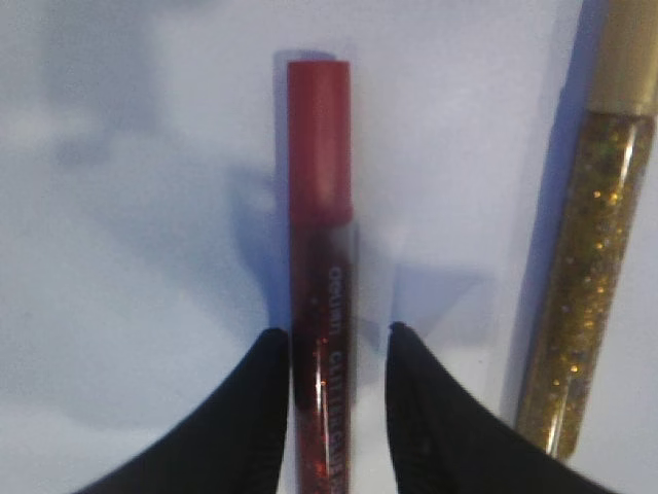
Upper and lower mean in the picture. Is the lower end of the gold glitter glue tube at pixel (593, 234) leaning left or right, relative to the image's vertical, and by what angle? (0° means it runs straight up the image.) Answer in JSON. {"direction": "left", "degrees": 12}
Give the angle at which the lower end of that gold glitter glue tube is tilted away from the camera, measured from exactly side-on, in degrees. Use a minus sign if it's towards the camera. 18
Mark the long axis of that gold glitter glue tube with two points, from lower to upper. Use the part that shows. (547, 453) and (642, 0)
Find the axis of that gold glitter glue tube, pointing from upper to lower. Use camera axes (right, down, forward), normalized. [-0.04, 0.94, 0.34]
